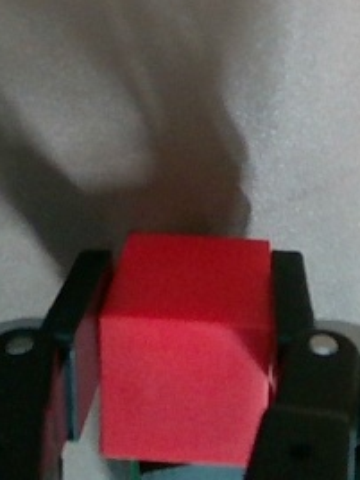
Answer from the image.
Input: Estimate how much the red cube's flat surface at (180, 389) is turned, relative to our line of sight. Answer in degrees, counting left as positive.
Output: 7
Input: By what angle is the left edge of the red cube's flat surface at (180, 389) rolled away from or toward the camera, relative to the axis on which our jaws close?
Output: 2° away
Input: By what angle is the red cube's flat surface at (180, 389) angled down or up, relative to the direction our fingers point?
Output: 6° down
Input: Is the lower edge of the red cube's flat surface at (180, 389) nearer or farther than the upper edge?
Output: farther
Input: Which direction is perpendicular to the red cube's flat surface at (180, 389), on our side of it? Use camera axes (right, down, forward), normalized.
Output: x=-0.10, y=0.44, z=-0.89
